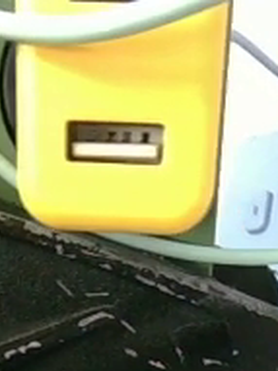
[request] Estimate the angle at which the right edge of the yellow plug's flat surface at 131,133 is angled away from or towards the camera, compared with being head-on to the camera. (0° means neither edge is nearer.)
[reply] Towards by 5 deg
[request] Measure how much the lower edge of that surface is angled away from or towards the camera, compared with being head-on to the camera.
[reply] Away by 2 deg
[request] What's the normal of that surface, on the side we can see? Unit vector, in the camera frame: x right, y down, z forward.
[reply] (-0.07, 0.09, -0.99)
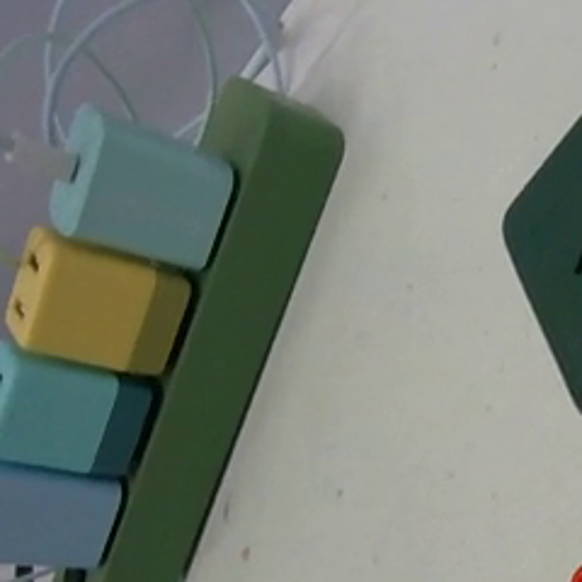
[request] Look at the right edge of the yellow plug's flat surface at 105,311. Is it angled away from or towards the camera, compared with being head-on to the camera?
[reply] Away
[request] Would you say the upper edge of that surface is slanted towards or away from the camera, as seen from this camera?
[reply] Towards
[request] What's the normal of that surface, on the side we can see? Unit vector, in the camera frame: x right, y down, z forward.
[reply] (0.31, 0.36, -0.88)
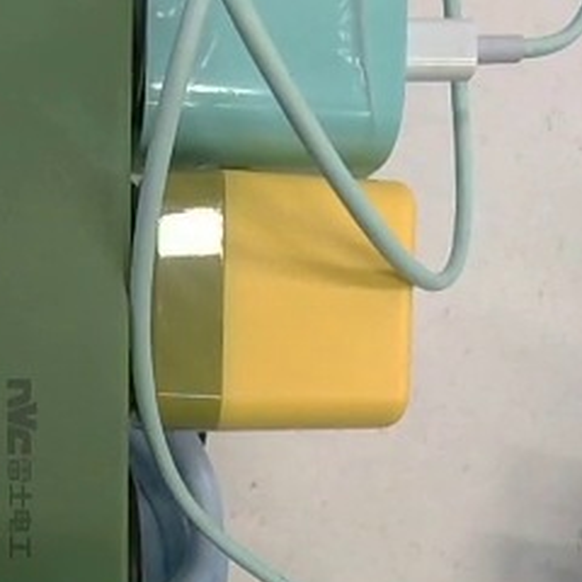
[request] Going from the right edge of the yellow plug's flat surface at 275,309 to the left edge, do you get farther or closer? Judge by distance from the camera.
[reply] Closer
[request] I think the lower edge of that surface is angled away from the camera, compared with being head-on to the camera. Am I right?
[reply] No
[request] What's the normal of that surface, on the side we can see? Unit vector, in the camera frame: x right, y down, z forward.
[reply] (0.37, -0.19, -0.91)
